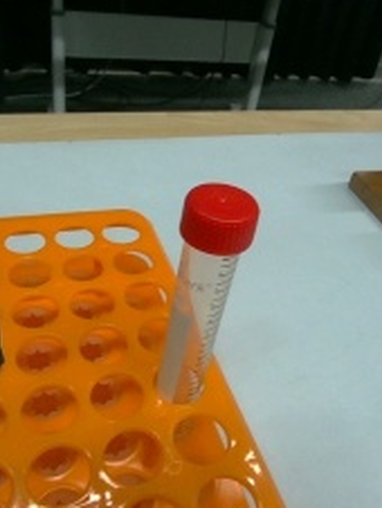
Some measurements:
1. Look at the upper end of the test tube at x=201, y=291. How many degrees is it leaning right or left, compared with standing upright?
0°
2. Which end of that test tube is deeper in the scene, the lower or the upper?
lower
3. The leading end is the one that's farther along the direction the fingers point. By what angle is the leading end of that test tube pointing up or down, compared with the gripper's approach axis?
down by 73°
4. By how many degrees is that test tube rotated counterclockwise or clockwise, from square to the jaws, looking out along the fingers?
clockwise by 9°
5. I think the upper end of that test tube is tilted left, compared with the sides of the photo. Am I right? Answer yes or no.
no
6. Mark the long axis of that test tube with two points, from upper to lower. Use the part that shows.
x=224, y=184 and x=176, y=403
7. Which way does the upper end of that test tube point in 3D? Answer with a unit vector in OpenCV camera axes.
x=0.15, y=-0.80, z=-0.58
